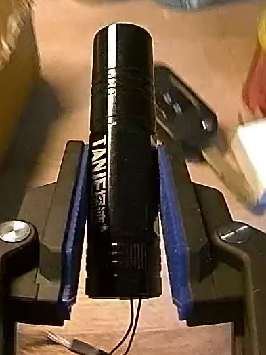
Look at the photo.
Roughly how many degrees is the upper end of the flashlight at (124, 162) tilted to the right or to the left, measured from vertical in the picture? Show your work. Ends: upper (128, 24); lower (120, 299)
Result: right by 2°
